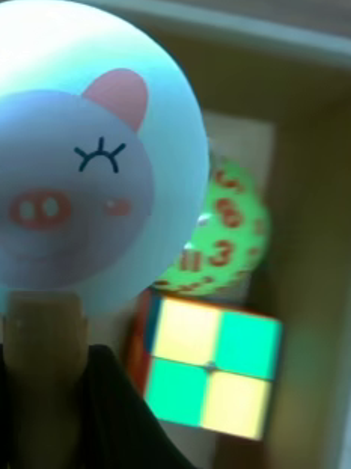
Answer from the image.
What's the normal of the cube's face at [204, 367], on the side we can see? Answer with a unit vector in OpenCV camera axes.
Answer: [0.21, 0.03, -0.98]
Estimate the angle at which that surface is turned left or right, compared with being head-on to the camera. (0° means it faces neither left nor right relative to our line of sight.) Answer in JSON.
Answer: {"direction": "right", "degrees": 15}
